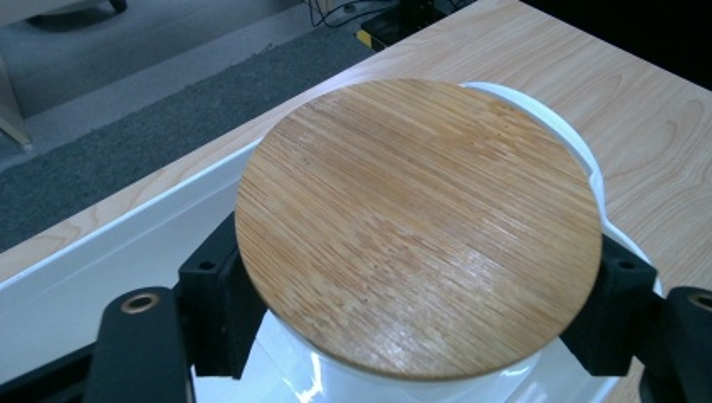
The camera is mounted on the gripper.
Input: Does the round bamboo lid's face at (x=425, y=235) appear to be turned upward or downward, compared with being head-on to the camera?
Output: up
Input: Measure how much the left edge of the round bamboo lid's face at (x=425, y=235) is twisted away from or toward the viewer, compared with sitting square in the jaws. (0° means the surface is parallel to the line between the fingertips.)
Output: away by 1°
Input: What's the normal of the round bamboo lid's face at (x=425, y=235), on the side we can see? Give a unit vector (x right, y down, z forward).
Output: x=-0.02, y=-0.52, z=-0.85
